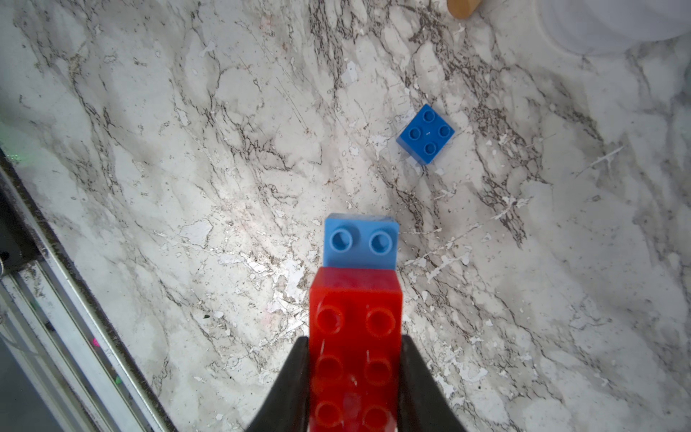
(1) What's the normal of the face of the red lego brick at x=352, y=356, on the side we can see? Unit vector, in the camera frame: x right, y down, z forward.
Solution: (-0.03, 0.04, -1.00)
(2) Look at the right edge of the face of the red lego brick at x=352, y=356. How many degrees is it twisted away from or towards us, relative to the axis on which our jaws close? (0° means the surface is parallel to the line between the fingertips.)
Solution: Towards by 1°.
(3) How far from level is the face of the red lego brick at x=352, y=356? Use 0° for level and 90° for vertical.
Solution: 5°.
